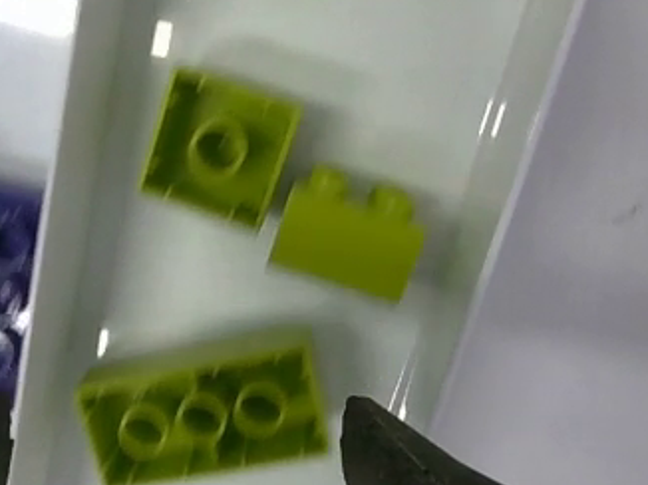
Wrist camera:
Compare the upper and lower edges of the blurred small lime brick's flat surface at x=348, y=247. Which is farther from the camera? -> Lower.
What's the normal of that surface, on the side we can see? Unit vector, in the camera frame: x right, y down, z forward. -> x=-0.02, y=0.24, z=-0.97
